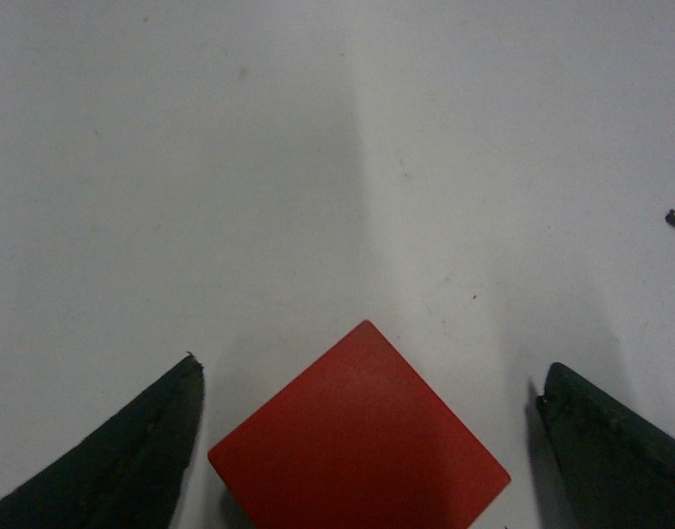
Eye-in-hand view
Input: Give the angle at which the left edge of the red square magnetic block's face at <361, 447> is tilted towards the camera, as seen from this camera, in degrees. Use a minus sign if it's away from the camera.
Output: 5
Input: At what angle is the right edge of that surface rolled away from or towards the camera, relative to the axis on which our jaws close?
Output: 1° away from the camera
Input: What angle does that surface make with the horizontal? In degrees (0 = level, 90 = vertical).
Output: 1°
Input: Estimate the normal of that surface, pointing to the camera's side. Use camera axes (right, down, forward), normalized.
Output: [0.03, -0.38, -0.92]
